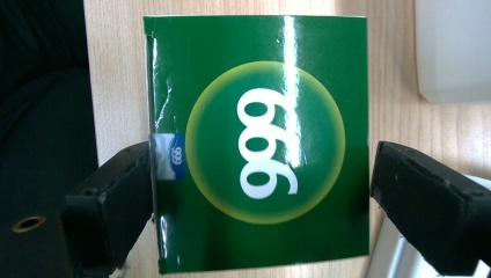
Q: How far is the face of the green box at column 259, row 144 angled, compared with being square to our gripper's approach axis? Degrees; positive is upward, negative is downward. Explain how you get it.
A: Normal (right, down, forward): [0.07, 0.04, -1.00]
Fingers: [-0.01, -0.30, 0.96]
Result: 15
